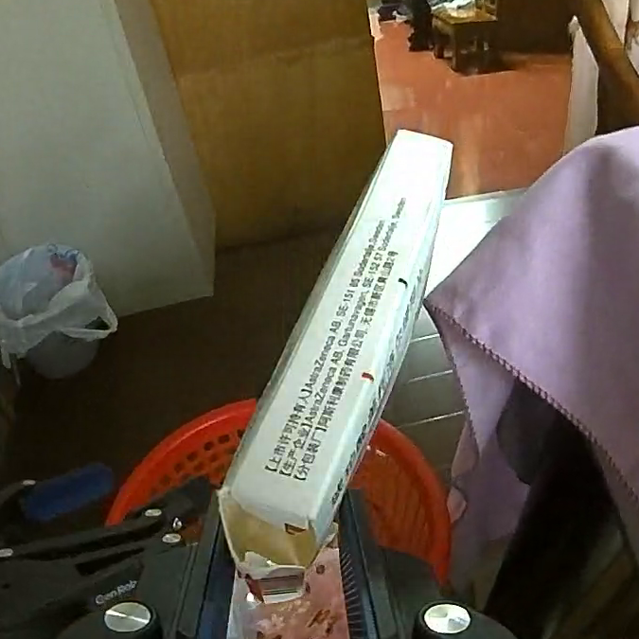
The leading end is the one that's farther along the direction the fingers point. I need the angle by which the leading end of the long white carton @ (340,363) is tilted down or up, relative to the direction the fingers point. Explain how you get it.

Ends: upper (434,136); lower (240,588)
Axis, lower to upper (right, down, forward): x=0.35, y=-0.72, z=0.60
Fingers: x=-0.05, y=-0.18, z=0.98
Result: 41° up.

